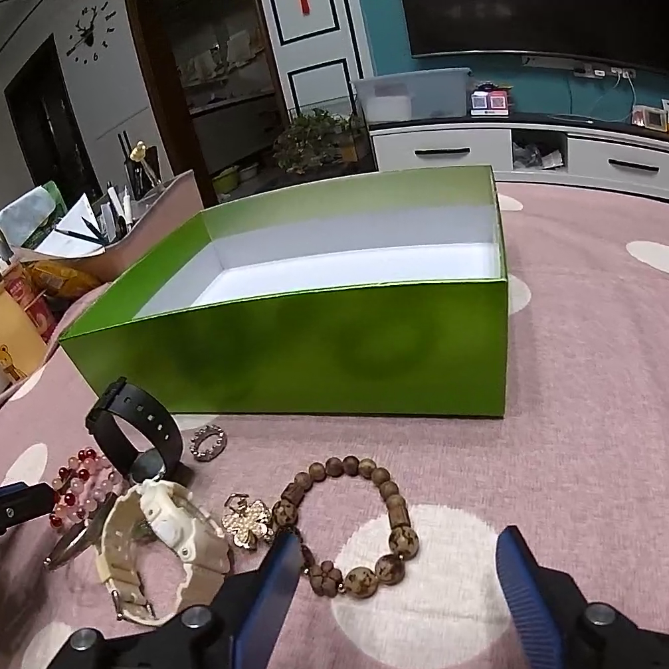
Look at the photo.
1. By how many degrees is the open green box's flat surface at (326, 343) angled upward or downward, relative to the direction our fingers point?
36° down
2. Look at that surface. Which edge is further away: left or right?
left
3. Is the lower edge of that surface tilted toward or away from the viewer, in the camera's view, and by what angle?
40° away
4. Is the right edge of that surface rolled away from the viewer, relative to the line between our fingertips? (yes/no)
no
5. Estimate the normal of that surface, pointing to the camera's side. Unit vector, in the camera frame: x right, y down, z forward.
(-0.26, 0.60, -0.75)
